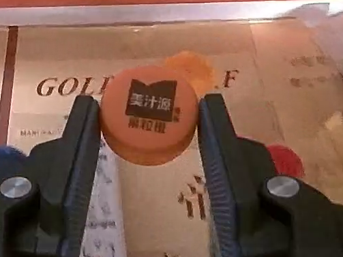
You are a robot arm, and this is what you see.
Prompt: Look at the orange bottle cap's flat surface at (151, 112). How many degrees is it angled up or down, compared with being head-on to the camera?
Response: 25° up

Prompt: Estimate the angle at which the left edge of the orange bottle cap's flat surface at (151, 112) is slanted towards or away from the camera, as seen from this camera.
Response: 0°

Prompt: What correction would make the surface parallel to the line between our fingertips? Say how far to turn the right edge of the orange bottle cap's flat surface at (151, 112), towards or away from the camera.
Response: Turn it 1° away from the camera

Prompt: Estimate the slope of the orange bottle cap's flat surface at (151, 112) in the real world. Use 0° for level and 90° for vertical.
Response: 5°

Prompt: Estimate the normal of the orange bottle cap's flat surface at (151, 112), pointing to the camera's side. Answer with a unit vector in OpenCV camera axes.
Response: [0.04, -0.39, -0.92]

